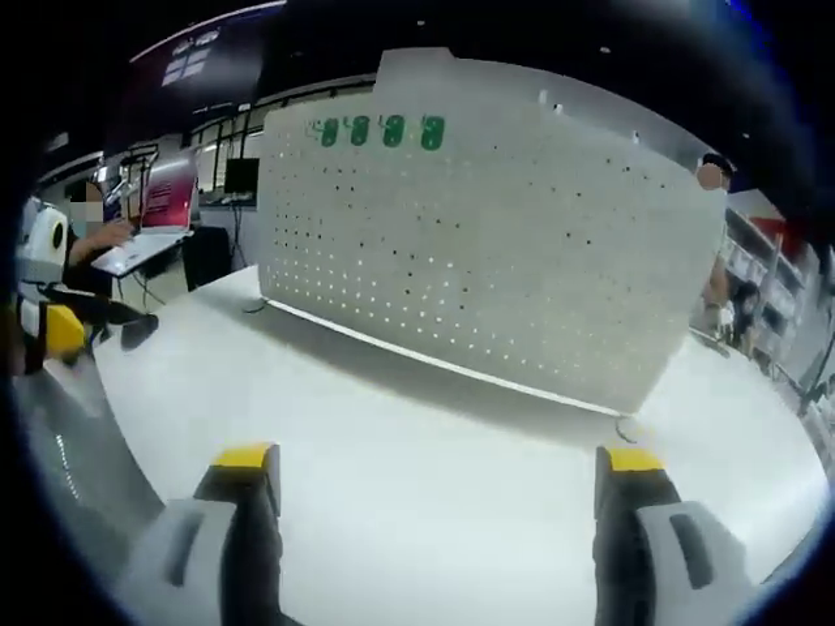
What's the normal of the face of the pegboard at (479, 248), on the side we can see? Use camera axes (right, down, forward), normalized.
[-0.35, 0.39, -0.85]
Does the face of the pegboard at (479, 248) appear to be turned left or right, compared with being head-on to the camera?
left
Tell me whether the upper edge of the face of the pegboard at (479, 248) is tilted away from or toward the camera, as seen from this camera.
toward
